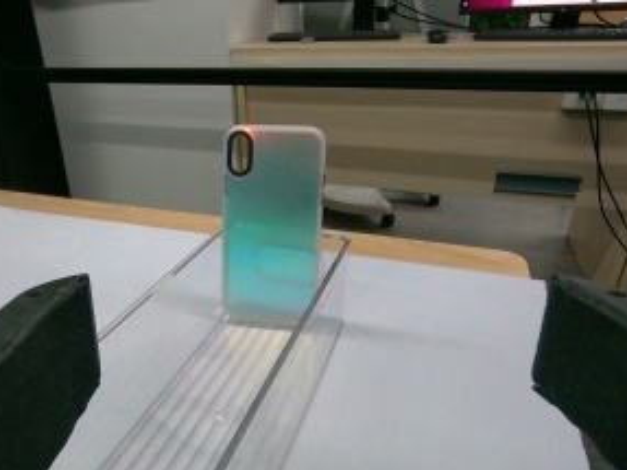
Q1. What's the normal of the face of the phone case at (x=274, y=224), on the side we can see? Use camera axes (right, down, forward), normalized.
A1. [-0.17, 0.20, -0.97]

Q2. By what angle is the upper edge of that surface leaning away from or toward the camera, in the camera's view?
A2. toward the camera by 10°

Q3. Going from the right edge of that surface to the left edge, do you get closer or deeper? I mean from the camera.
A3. deeper

